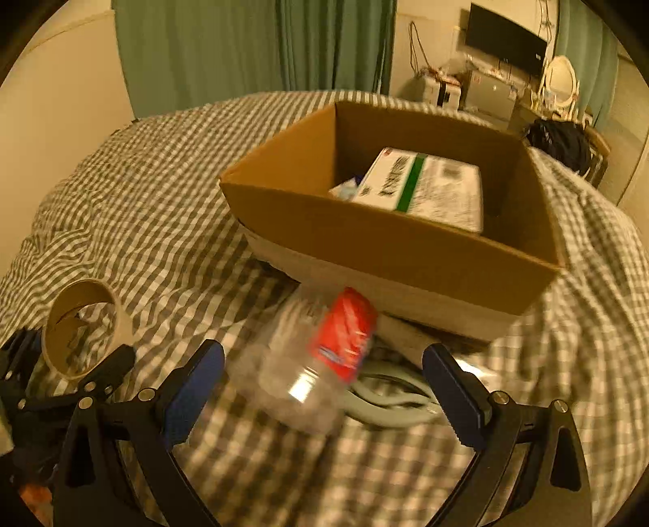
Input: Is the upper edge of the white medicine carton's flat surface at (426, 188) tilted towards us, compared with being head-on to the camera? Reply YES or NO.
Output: NO
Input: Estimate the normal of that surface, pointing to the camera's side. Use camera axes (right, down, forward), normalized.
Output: (-0.15, -0.59, -0.80)
